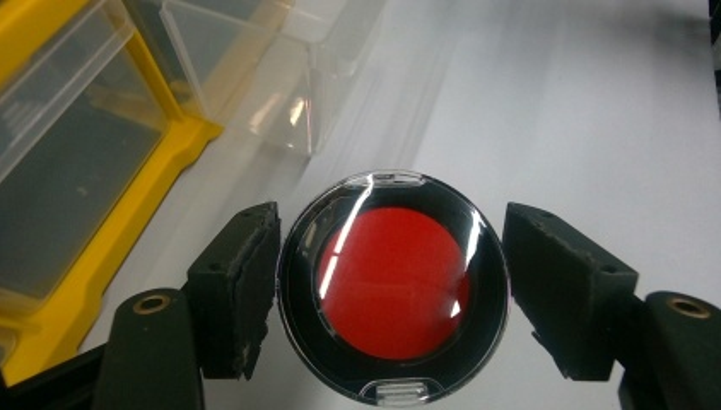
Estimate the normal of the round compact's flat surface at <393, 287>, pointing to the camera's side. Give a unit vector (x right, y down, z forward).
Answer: x=0.03, y=-0.31, z=-0.95
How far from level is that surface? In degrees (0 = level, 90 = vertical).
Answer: 8 degrees
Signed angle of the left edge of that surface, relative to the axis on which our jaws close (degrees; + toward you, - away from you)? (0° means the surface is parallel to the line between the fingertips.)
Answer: 1
